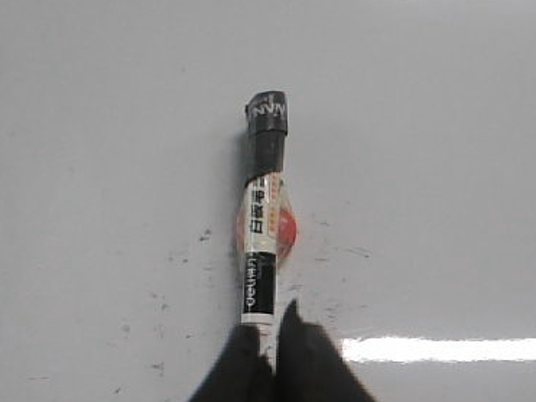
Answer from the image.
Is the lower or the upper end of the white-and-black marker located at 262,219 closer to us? lower
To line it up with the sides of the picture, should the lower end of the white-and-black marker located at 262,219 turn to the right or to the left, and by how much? turn it right by 3 degrees
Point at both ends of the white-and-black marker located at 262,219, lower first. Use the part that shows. 256,348 and 268,91
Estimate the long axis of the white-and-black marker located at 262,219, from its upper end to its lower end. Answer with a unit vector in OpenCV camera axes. x=-0.04, y=0.96, z=-0.27
